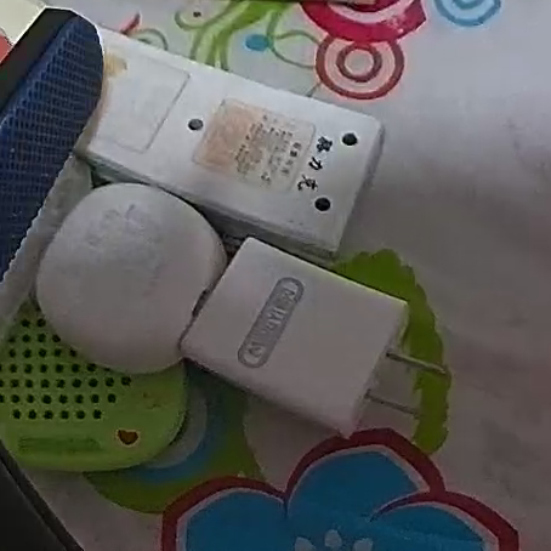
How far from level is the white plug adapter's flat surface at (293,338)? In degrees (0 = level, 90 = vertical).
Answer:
0°
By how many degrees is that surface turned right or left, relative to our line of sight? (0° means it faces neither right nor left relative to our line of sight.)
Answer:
left by 7°
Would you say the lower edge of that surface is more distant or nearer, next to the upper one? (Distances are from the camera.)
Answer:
nearer
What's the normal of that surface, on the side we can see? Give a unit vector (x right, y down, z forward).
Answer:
(-0.14, -0.30, -0.94)
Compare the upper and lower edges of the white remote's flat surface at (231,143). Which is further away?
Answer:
the upper edge
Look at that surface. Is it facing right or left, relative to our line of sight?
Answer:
left
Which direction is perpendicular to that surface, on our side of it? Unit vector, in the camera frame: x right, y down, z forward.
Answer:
(-0.10, -0.32, -0.94)
